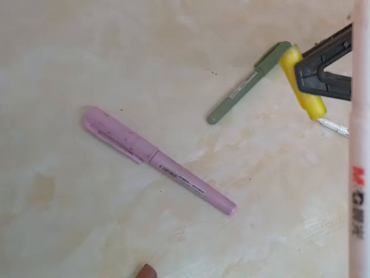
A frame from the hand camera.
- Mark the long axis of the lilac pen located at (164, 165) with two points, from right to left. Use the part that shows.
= (235, 209) and (82, 113)
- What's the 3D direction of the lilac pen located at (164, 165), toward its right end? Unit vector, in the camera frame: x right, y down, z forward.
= (0.81, 0.58, -0.06)
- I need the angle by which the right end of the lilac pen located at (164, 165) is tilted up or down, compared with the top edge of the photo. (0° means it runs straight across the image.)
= 32 deg down
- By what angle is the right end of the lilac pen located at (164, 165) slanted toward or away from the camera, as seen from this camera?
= 4 deg toward the camera
